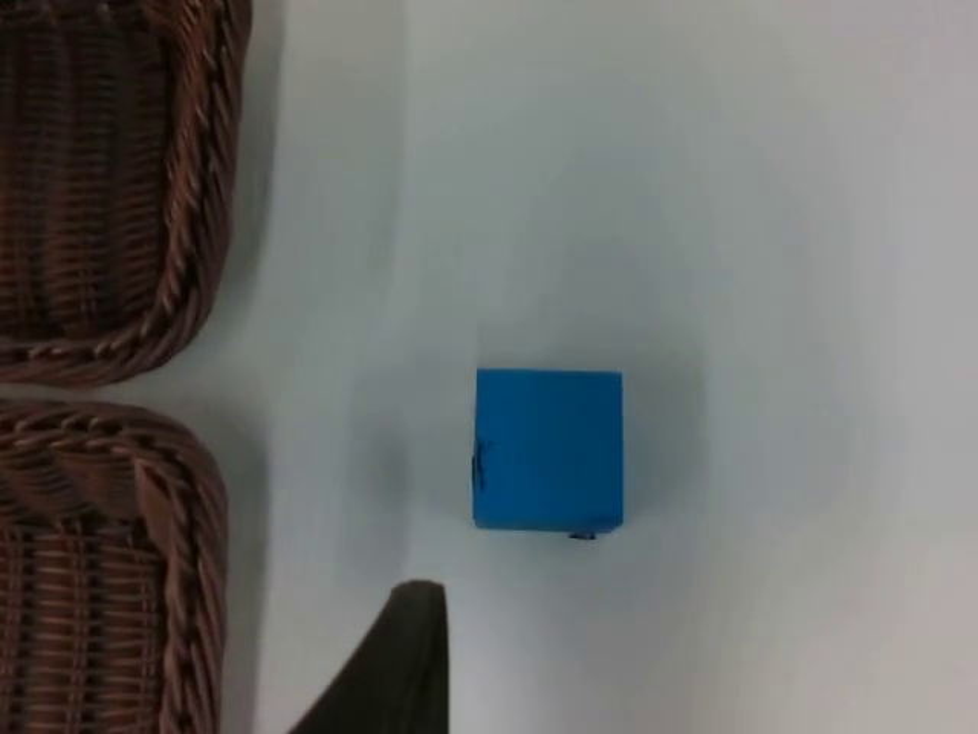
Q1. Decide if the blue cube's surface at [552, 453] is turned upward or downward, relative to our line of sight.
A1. Up

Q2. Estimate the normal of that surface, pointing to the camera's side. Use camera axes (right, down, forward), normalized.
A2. x=-0.02, y=-0.27, z=-0.96

